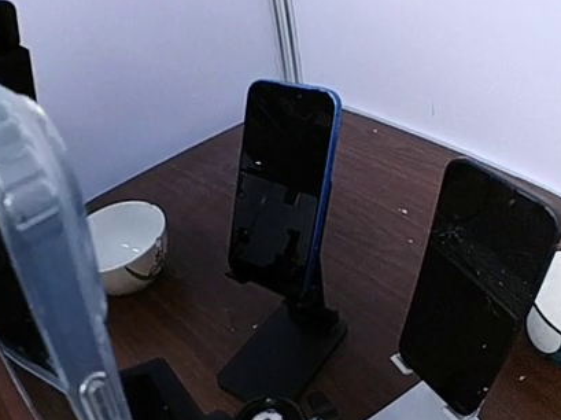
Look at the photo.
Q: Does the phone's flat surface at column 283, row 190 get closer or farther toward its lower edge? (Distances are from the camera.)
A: farther
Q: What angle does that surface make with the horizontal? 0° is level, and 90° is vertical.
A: 66 deg
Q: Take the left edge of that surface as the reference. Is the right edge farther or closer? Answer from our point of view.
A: closer
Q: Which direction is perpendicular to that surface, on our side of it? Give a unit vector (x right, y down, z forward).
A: [-0.56, 0.16, -0.81]
